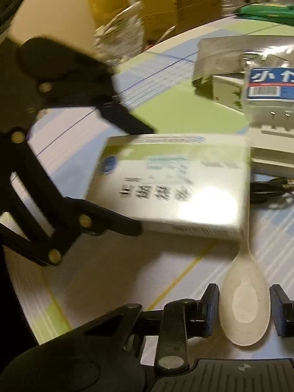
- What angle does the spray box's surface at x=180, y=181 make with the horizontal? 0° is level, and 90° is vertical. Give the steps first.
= Normal (right, down, forward): [-0.37, -0.40, -0.84]
Up: [-0.34, -0.57, -0.75]
Result: 11°
